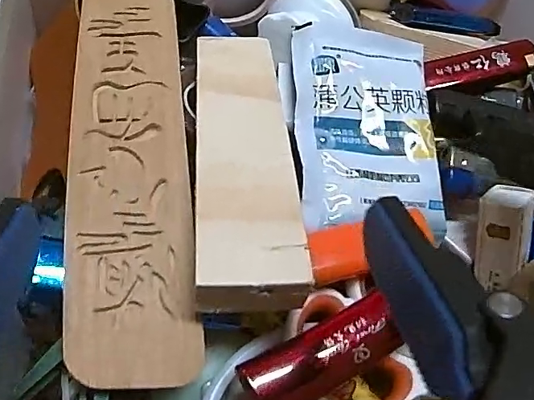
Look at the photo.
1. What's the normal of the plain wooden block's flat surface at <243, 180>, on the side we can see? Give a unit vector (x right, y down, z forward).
[0.12, -0.61, -0.78]
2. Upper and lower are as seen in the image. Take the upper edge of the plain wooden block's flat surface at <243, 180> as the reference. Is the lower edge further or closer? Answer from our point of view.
closer
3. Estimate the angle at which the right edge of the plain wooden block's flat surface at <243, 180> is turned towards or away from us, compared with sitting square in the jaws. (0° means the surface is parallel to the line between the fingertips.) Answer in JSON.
{"direction": "none", "degrees": 0}
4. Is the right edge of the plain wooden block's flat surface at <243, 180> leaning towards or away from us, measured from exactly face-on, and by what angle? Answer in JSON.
{"direction": "away", "degrees": 7}
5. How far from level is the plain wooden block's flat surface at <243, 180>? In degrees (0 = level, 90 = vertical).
16 degrees
